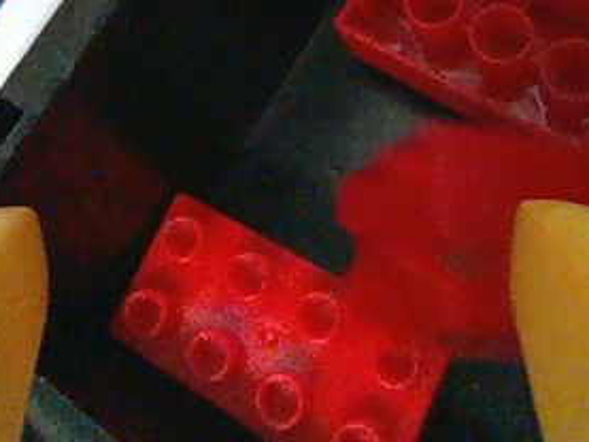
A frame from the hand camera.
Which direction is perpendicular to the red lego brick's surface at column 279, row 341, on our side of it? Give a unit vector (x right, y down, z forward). (-0.23, -0.28, -0.93)
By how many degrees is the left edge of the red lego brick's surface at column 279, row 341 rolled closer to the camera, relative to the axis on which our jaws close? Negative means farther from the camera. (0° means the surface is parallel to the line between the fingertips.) -14
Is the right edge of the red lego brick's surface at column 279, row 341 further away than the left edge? nope
